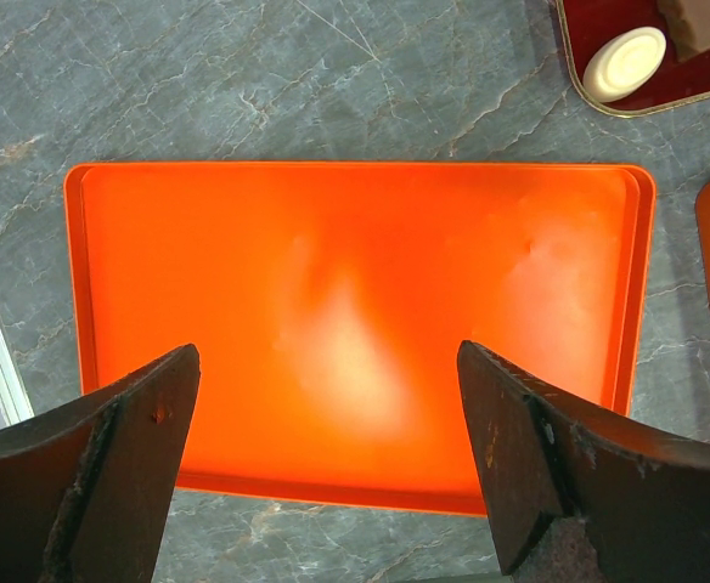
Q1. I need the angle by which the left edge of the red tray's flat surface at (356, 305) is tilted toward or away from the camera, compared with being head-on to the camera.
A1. Away by 5°

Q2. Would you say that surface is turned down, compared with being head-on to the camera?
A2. Yes

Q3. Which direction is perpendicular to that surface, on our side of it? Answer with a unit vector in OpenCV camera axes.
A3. [-0.08, 0.17, -0.98]

